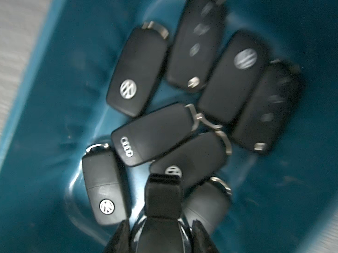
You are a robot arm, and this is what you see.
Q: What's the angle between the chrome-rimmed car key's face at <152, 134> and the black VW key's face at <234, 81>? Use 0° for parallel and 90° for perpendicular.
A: 5°
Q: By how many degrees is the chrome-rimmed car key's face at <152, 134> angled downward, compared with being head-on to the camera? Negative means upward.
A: 3
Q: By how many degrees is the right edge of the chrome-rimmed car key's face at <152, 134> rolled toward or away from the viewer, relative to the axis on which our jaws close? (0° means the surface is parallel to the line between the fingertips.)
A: toward by 1°
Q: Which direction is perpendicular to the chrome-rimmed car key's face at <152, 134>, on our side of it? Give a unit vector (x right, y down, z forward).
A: x=0.00, y=0.00, z=-1.00
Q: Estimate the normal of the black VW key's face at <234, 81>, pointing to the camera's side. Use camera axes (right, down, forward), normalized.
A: x=-0.05, y=0.07, z=-1.00
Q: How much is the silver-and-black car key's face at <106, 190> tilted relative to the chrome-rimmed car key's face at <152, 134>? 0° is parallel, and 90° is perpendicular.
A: 2°
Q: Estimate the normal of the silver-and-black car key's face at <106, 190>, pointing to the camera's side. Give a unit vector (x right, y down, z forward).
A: x=0.00, y=0.03, z=-1.00
